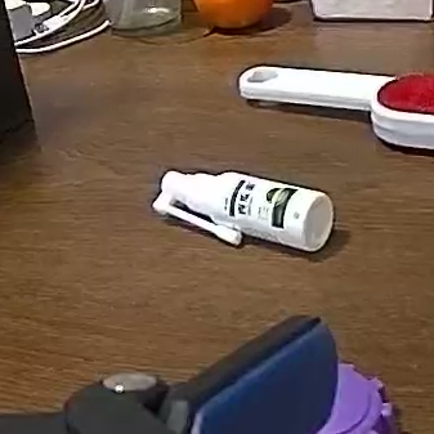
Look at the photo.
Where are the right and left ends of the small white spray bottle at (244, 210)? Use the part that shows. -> (334, 229) and (153, 190)
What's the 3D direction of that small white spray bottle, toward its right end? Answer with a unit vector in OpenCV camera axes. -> (0.77, 0.16, -0.61)
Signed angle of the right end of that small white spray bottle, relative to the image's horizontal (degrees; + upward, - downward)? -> -12
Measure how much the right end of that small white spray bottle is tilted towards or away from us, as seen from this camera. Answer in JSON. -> {"direction": "towards", "degrees": 37}
